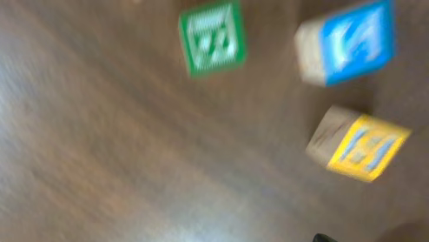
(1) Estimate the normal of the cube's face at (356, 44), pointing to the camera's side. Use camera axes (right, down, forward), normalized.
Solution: x=0.09, y=0.25, z=-0.96
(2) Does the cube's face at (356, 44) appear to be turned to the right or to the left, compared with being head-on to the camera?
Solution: to the right
